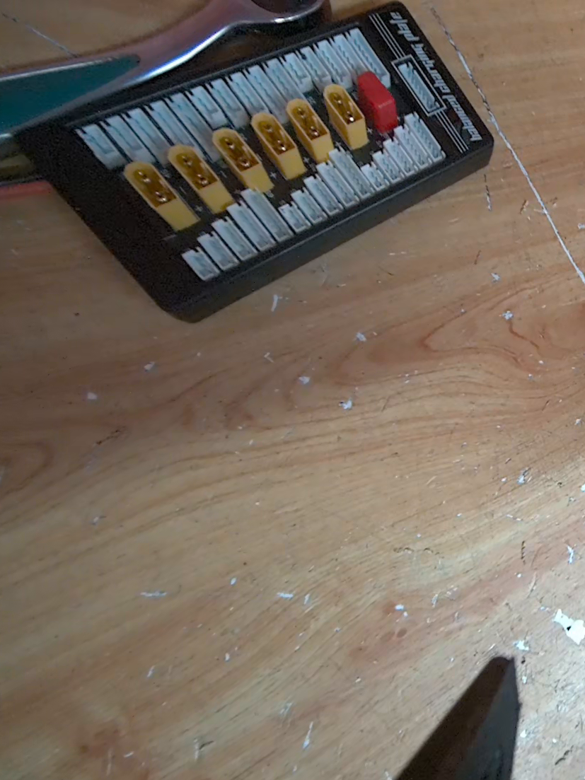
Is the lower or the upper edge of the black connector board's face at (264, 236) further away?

The upper edge.

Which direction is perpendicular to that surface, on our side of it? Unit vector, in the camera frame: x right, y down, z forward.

x=-0.18, y=-0.11, z=-0.98

